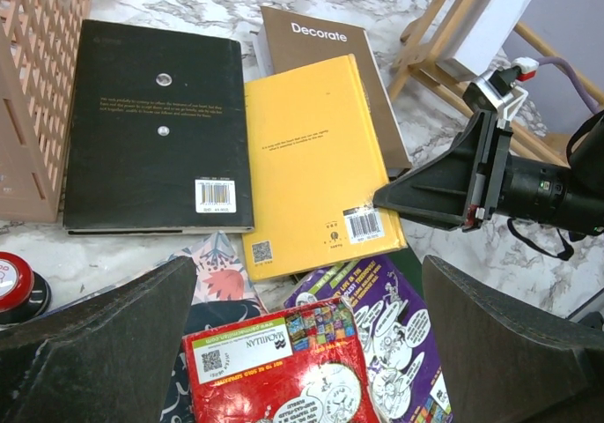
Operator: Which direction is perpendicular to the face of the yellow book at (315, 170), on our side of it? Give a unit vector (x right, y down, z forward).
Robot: (-0.18, -0.27, -0.94)
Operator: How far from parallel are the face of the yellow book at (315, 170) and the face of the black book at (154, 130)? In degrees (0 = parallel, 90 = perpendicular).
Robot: 33°
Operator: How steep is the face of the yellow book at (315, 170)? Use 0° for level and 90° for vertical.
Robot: 30°
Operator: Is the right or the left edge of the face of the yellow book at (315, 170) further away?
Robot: the left edge
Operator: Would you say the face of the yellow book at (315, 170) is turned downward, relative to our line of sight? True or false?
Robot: false
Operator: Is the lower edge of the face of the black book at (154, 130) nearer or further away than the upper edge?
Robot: nearer
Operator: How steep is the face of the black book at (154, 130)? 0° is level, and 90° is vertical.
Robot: 2°
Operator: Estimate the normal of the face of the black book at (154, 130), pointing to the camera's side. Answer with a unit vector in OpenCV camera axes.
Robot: (0.36, -0.37, -0.85)
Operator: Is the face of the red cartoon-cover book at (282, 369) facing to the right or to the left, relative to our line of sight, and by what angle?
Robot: to the right by 17°
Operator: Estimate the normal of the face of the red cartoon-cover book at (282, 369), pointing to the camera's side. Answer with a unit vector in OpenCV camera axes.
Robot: (0.34, -0.30, -0.89)
